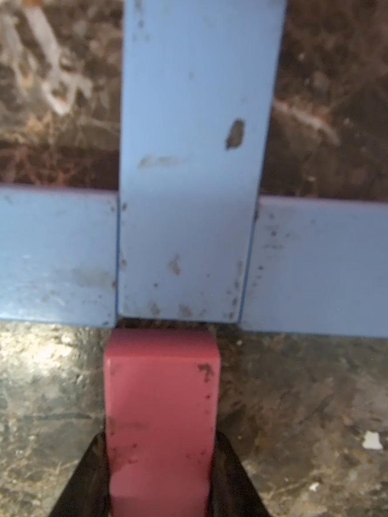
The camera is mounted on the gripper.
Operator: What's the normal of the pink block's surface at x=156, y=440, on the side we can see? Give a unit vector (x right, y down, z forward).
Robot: x=0.10, y=0.22, z=-0.97
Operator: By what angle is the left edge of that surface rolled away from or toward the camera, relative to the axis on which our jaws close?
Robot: 1° away
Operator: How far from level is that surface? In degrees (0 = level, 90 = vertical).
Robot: 2°
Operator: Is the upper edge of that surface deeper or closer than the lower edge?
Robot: closer
